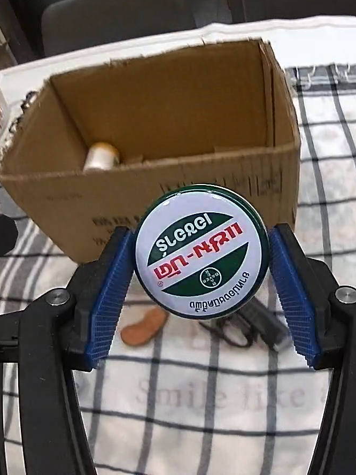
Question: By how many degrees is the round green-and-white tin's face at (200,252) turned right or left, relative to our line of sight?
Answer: left by 7 degrees

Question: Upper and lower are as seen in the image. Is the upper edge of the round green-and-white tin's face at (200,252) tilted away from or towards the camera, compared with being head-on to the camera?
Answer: towards the camera

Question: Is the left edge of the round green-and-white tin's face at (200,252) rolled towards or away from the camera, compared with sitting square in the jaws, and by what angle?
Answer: away from the camera by 7 degrees

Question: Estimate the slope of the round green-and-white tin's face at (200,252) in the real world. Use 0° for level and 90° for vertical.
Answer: 34 degrees

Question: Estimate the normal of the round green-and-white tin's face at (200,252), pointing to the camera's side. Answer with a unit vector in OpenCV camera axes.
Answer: [-0.18, 0.11, -0.98]

